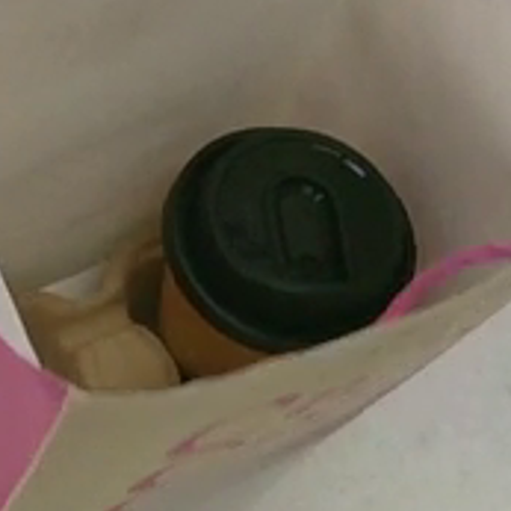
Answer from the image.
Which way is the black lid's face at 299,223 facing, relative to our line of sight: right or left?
right
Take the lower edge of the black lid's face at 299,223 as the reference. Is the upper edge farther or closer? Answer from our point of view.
farther
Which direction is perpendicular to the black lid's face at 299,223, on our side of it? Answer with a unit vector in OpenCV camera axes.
[0.22, -0.51, -0.83]
